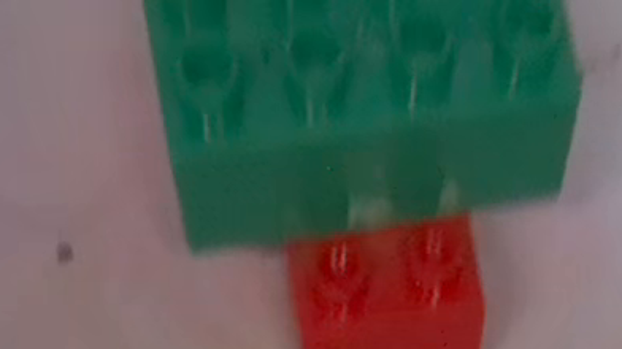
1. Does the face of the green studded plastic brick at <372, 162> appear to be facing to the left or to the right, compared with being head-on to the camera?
Right
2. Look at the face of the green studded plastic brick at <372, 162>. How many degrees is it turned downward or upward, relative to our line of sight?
Down by 41°
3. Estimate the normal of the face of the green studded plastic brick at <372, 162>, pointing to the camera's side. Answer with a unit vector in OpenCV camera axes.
x=0.16, y=0.65, z=-0.74
